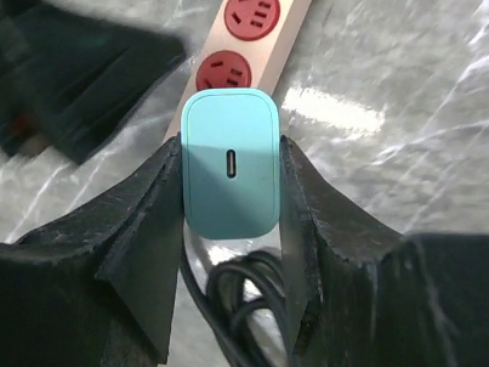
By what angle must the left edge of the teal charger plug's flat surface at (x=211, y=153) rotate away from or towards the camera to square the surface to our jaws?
turn it away from the camera by 3 deg
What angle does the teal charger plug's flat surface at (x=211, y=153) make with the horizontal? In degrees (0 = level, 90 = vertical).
26 deg
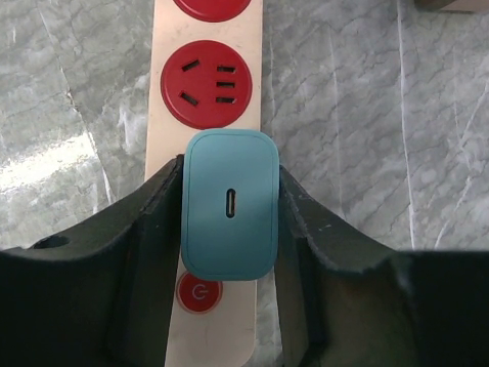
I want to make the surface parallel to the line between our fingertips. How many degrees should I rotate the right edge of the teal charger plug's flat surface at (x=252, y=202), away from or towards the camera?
turn it away from the camera by 2 deg
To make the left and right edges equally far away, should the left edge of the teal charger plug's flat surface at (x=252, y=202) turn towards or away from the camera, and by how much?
turn it towards the camera by 1 deg
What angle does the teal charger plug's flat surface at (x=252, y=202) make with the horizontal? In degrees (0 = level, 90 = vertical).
16 deg
